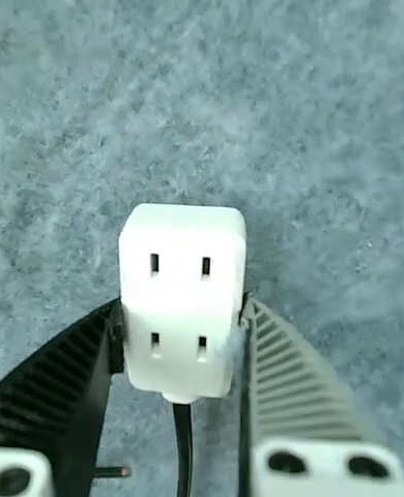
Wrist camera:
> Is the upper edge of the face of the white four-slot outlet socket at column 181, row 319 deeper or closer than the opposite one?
Closer
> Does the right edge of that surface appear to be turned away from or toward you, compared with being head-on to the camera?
Toward
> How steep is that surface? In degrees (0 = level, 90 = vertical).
10°
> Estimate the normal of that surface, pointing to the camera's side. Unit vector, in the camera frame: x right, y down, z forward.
[-0.13, 0.40, -0.91]
